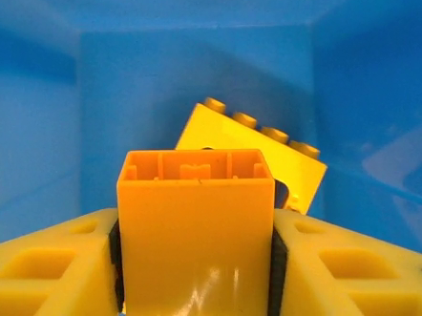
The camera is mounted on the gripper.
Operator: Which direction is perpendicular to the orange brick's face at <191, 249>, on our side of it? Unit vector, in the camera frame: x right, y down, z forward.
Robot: (0.05, 0.38, -0.93)
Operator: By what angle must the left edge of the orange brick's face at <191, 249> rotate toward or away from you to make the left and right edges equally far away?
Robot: 0°
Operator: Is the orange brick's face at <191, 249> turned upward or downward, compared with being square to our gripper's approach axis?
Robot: Upward
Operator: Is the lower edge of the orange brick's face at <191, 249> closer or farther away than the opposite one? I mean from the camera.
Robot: Farther away
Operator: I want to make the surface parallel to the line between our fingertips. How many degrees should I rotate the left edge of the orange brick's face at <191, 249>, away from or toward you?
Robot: Turn it away from me by 1°
